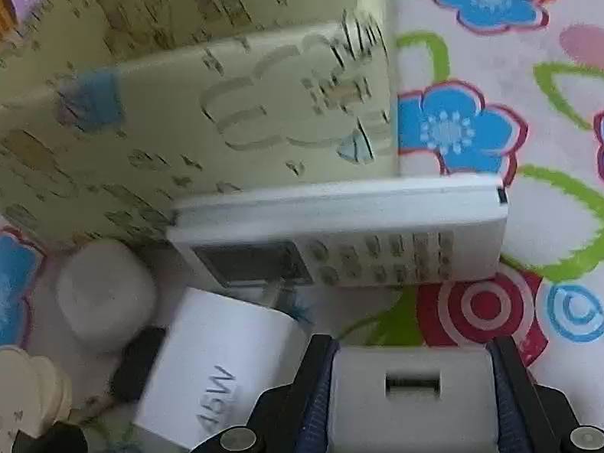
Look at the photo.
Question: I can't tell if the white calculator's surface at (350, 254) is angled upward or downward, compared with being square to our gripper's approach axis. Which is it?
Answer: downward

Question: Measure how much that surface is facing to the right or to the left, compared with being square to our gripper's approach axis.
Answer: 4 deg to the right

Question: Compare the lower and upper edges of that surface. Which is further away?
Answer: the lower edge

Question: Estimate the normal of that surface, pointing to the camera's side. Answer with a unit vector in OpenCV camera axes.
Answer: x=-0.08, y=0.80, z=-0.59

